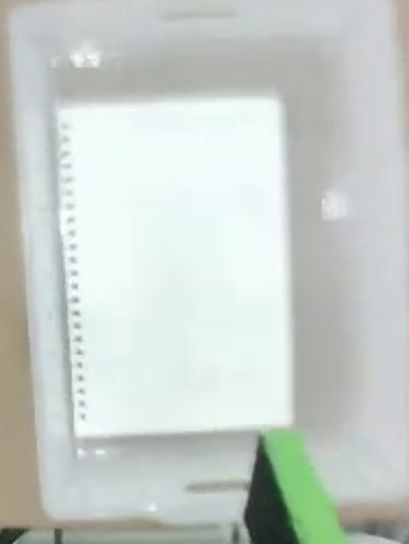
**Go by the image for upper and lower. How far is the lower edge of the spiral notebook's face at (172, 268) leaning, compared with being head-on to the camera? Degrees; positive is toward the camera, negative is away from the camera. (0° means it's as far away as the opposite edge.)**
-4

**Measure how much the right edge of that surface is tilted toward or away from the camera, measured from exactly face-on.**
3 deg away from the camera

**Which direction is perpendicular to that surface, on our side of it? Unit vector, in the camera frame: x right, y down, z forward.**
[0.10, 0.08, -0.99]

